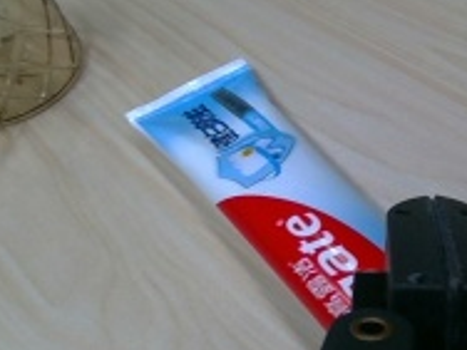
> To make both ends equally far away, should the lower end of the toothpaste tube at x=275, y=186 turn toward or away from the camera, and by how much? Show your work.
Ends: lower x=369, y=289; upper x=174, y=75
Axis, upper to lower (right, down, forward): (0.43, 0.52, -0.74)
Result: Turn it 48° away from the camera
